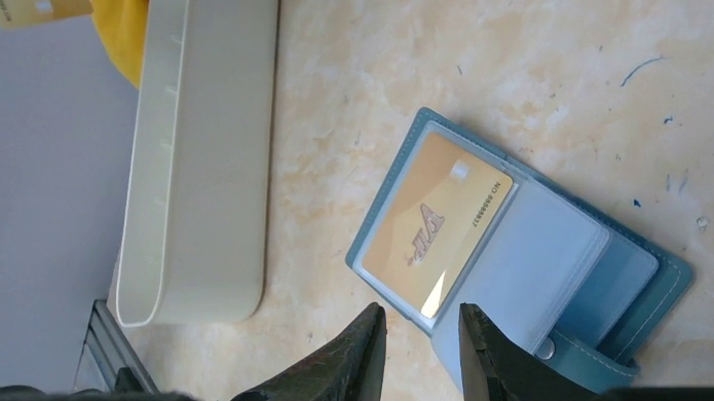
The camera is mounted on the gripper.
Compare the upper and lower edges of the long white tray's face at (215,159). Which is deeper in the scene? upper
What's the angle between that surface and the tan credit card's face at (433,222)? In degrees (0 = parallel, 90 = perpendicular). 83°
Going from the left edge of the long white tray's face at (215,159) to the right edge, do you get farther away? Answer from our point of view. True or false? true
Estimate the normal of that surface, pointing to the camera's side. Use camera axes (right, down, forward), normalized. [0.72, -0.18, -0.67]
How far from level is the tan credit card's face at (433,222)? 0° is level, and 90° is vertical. 17°
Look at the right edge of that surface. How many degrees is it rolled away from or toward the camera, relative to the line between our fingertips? toward by 27°
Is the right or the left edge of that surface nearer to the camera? right
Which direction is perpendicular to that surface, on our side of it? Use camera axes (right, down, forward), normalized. [-0.59, -0.06, -0.81]
